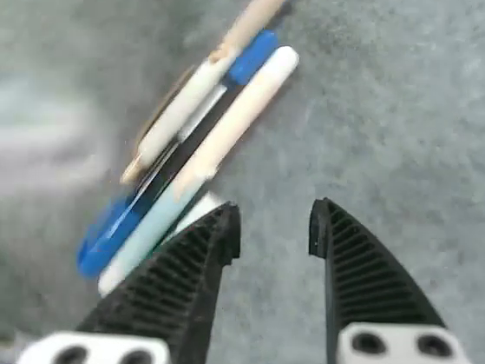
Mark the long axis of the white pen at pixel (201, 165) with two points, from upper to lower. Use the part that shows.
(293, 49) and (100, 293)
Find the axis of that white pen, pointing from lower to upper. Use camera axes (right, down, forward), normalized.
x=0.62, y=-0.77, z=-0.17
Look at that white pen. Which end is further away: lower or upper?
lower
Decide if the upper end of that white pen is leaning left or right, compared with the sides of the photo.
right
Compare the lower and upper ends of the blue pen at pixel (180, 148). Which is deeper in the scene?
lower
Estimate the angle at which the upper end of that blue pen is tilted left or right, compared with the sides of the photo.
right by 39 degrees
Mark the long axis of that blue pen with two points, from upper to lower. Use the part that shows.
(273, 33) and (79, 273)
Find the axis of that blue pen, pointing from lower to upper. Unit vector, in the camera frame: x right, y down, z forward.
x=0.63, y=-0.76, z=-0.13
